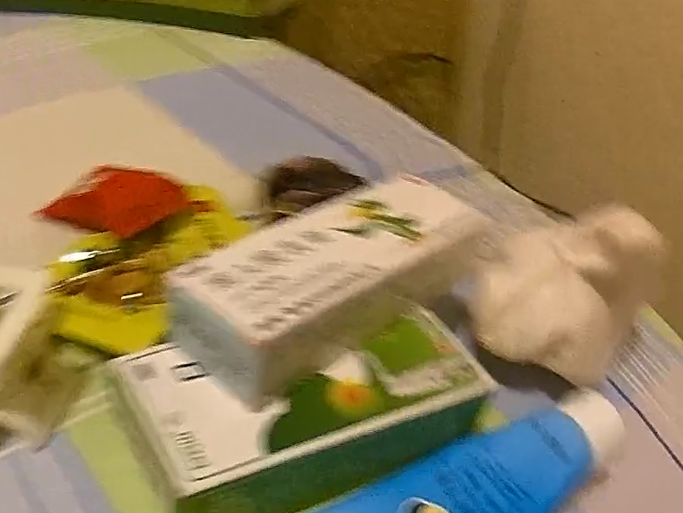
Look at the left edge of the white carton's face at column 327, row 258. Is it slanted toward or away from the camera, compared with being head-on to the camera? toward
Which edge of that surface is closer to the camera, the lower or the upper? lower
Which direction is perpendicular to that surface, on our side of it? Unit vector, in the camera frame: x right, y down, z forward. (0.19, -0.81, -0.56)
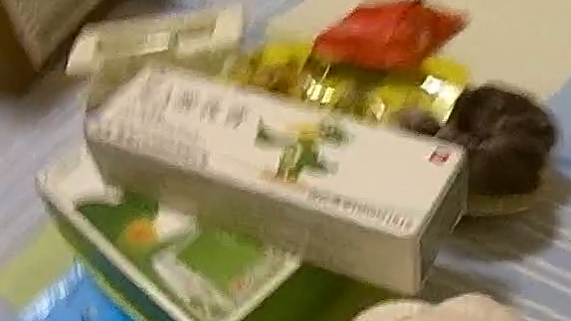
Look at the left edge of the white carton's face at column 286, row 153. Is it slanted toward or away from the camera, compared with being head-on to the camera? away
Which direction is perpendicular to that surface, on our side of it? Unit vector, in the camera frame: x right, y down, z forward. (-0.17, -0.70, -0.69)
